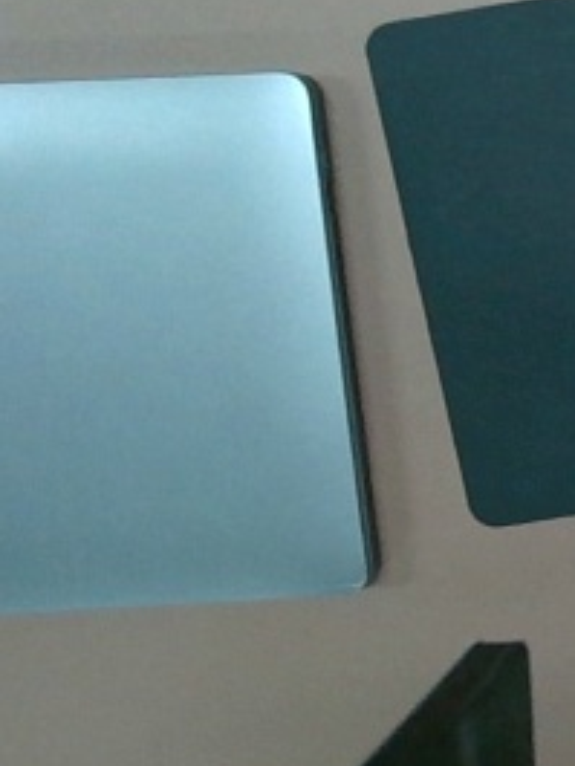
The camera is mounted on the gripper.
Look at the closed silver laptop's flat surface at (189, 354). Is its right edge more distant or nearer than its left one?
Nearer.
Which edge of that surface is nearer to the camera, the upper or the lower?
The upper edge.
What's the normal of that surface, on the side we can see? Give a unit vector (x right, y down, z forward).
x=-0.46, y=0.24, z=-0.85
